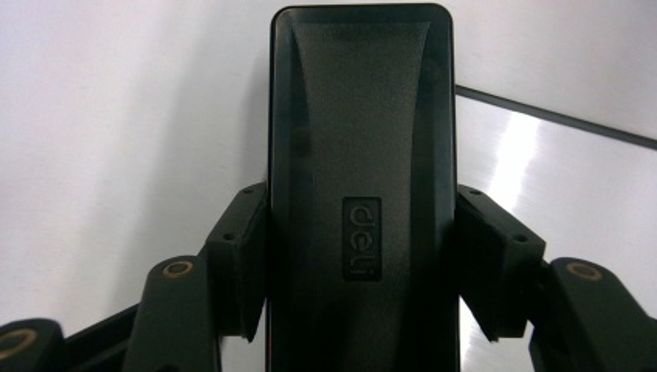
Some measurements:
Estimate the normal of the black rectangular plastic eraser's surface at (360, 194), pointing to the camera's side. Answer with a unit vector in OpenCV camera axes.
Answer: (-0.03, -0.06, -1.00)
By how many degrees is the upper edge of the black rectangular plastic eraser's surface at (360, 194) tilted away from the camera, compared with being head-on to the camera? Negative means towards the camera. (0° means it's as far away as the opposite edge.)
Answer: 2
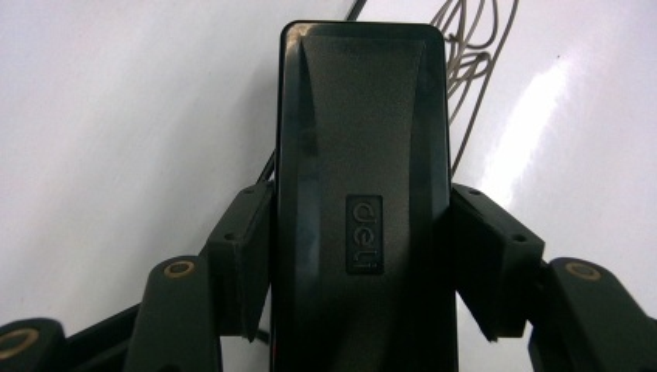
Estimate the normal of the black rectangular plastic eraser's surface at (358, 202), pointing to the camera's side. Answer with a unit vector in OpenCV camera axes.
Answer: (0.02, -0.16, -0.99)
